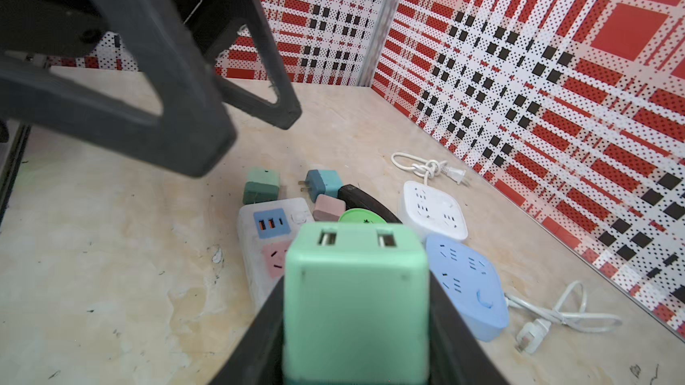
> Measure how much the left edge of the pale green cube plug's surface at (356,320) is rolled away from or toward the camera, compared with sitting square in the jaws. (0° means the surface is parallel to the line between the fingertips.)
0°
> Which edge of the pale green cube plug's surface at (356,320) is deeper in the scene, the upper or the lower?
lower
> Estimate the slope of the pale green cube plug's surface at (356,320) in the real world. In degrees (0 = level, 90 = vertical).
59°
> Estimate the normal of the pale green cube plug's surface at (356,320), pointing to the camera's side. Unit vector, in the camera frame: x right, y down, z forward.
[-0.02, 0.12, -0.99]
